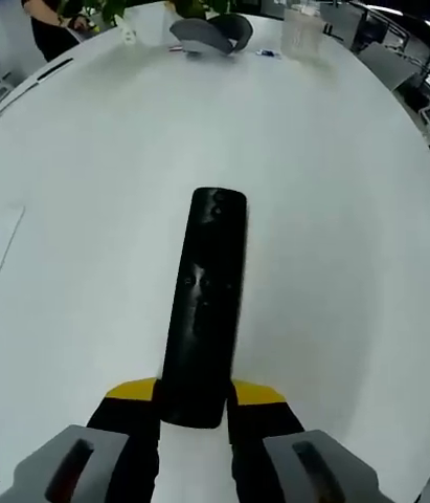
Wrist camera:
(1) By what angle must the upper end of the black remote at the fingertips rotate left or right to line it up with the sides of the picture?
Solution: Turn it left by 8°
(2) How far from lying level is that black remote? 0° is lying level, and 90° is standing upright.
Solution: 1°
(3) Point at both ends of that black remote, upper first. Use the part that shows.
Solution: 220,188 and 187,426
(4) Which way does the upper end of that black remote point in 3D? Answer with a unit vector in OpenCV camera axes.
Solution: (0.12, -0.94, 0.33)
